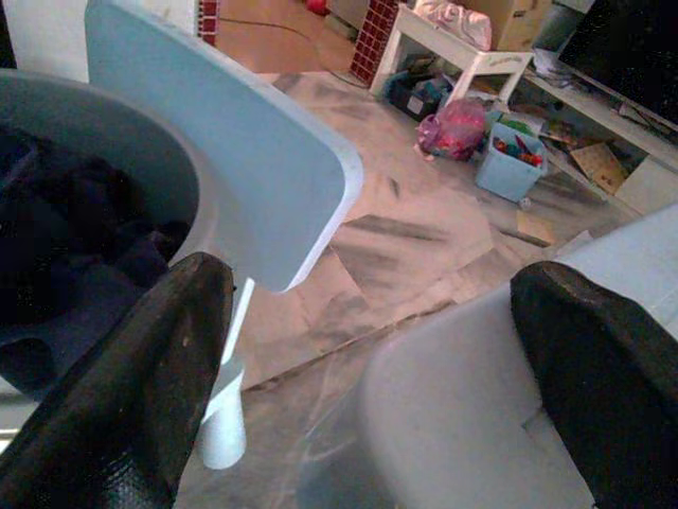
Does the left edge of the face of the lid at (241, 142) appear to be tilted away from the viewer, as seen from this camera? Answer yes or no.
Yes.
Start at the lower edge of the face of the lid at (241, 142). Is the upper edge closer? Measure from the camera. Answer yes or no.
Yes.
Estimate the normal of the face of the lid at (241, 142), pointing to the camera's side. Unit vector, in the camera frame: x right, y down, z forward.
[-0.52, 0.32, -0.79]
